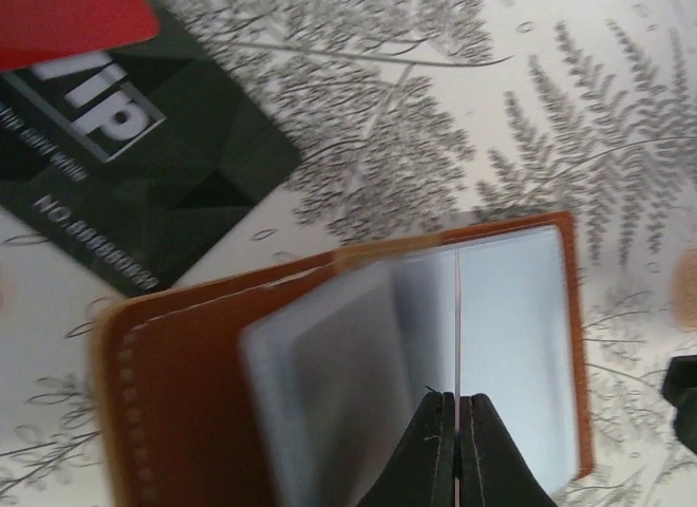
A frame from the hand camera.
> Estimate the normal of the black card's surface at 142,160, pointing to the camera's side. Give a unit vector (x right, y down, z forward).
x=0.34, y=0.06, z=-0.94
